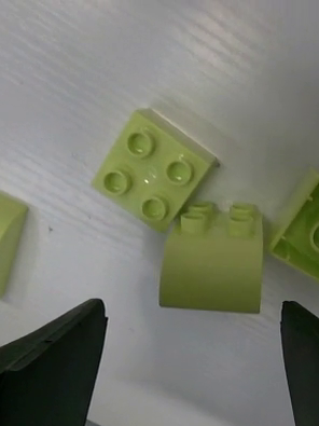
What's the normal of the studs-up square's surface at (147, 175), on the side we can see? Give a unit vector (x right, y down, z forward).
x=-0.20, y=0.27, z=-0.94
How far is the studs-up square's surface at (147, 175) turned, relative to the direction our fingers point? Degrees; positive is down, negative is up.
-29
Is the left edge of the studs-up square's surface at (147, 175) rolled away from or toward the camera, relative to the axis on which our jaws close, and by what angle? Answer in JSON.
{"direction": "away", "degrees": 5}
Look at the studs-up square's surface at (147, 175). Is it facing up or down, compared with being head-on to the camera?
Down
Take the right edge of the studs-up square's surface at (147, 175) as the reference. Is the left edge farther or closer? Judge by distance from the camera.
Farther
